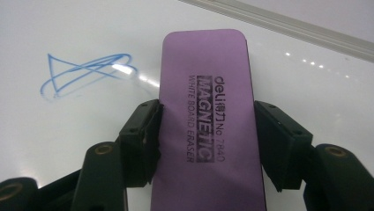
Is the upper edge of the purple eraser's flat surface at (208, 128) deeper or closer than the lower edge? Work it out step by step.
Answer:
Normal (right, down, forward): [-0.07, -0.31, -0.95]
Result: deeper
